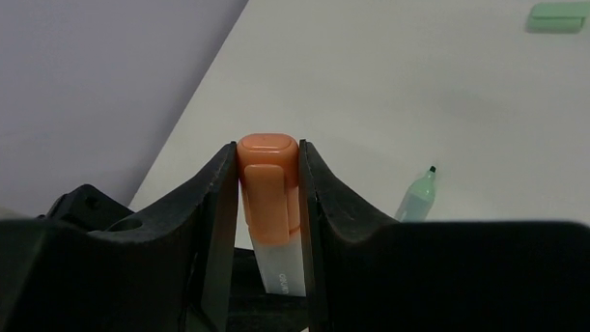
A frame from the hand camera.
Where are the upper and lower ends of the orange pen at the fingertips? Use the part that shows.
(263, 133) and (284, 298)
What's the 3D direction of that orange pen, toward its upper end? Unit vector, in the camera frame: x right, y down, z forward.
[-0.06, -0.74, -0.67]
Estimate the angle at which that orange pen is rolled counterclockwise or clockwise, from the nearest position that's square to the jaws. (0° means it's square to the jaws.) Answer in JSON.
{"direction": "CCW", "degrees": 4}
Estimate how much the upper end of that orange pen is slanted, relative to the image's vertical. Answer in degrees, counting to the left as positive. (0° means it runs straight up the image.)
7
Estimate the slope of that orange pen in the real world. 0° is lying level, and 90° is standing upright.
49 degrees
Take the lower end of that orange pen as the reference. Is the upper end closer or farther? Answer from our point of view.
Closer
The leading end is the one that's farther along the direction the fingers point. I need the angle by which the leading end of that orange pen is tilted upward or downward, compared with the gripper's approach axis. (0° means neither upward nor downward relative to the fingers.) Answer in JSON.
{"direction": "up", "degrees": 72}
